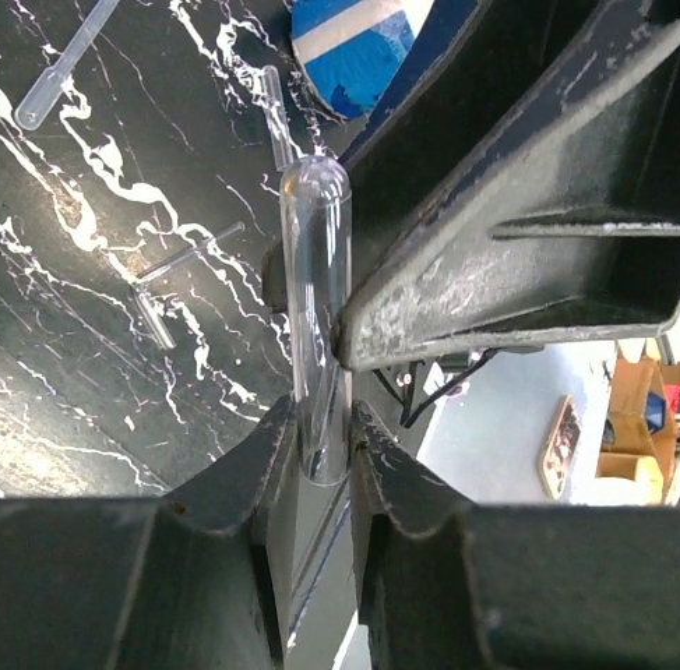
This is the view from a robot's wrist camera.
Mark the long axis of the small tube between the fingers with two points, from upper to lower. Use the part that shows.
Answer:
(x=312, y=156) and (x=324, y=485)
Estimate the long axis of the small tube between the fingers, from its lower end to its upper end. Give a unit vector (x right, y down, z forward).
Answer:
[-0.01, -0.82, -0.57]
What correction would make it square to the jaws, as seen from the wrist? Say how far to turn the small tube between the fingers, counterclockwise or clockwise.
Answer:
Turn it 2° clockwise.
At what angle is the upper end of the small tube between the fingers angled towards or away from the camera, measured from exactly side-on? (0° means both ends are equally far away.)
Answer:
37° towards the camera.
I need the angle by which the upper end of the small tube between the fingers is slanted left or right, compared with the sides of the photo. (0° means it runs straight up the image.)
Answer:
2° left.
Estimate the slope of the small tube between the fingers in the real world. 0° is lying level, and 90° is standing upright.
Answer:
25°.
